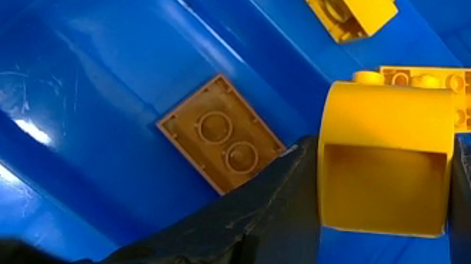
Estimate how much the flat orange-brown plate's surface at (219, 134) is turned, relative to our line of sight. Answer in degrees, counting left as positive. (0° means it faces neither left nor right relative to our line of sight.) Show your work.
Normal (right, down, forward): (0.20, 0.01, -0.98)
Result: -10
